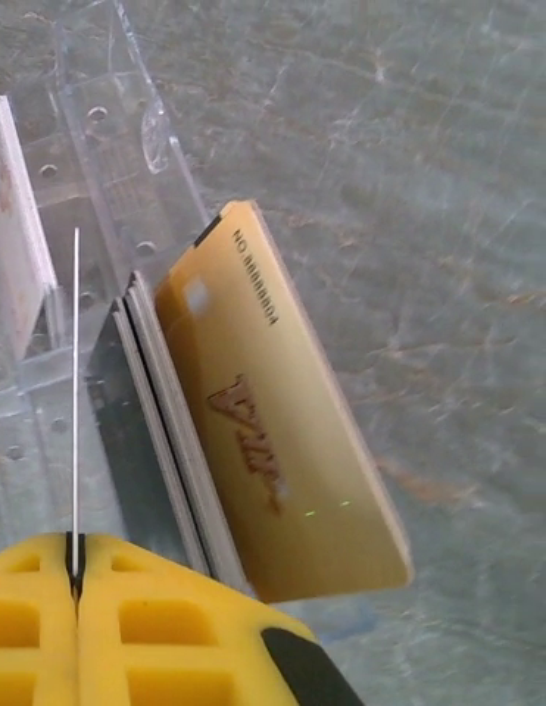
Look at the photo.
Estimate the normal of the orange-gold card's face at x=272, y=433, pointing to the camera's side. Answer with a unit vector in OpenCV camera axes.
x=-0.72, y=0.06, z=-0.69
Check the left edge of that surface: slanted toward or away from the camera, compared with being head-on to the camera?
Away from the camera.
